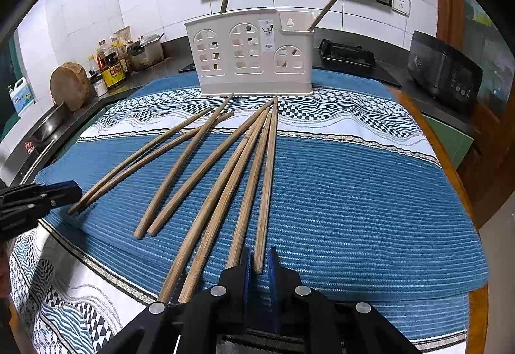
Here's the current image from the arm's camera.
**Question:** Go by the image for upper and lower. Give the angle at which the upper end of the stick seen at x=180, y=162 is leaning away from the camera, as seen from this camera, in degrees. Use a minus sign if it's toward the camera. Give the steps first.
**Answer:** Ends: upper x=232, y=93; lower x=136, y=237
Axis, lower to upper (right, down, forward): [0.24, -0.72, 0.66]
Result: 43

